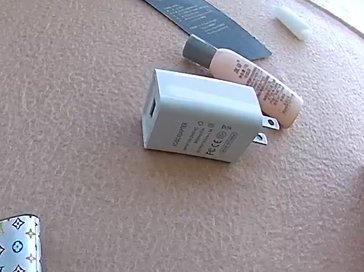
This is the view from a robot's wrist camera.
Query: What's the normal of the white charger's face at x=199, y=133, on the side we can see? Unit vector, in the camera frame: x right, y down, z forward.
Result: (0.07, 0.79, -0.60)
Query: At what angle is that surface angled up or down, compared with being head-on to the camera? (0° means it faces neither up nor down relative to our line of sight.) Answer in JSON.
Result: {"direction": "down", "degrees": 53}
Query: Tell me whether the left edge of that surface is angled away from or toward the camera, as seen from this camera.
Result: Toward.
